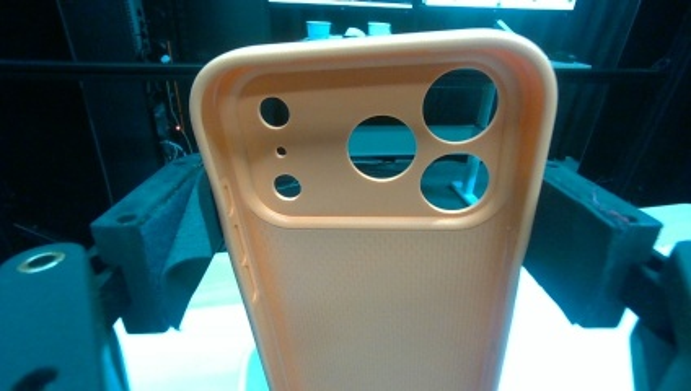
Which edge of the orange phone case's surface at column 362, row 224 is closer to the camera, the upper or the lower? upper
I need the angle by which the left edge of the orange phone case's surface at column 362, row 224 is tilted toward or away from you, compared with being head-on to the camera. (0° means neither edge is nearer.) away by 4°
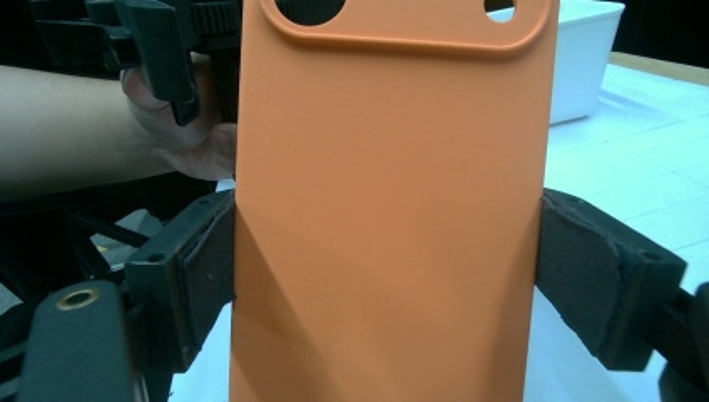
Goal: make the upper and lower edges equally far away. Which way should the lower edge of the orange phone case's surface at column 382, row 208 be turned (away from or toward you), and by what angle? turn it toward me by 7°
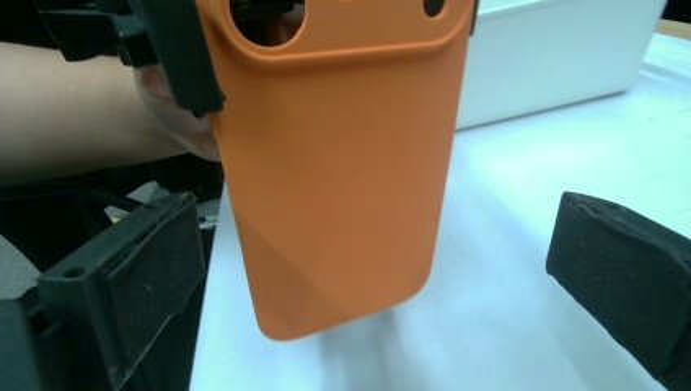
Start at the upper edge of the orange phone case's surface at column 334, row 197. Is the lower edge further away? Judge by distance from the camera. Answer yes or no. yes
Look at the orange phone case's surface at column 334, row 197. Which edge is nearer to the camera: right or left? left
